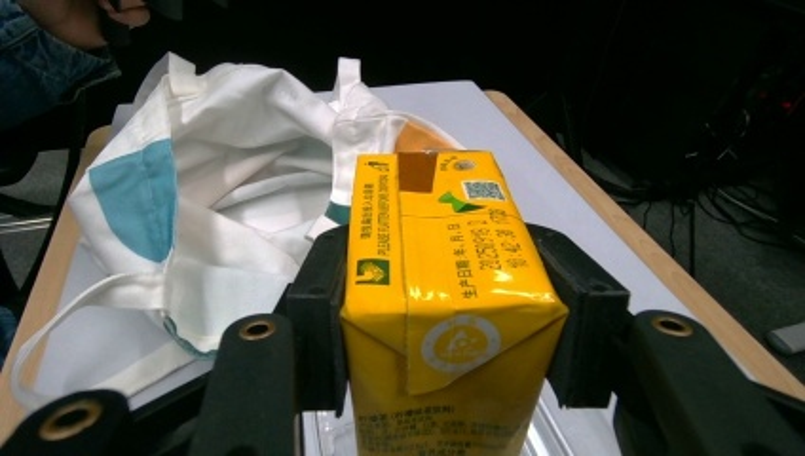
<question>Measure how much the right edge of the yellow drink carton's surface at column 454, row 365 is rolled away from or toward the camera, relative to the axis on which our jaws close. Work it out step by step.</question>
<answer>Normal (right, down, forward): [0.06, 0.52, -0.85]
Line between the fingertips: [1.00, 0.01, 0.01]
Result: Away from the camera by 3°.</answer>
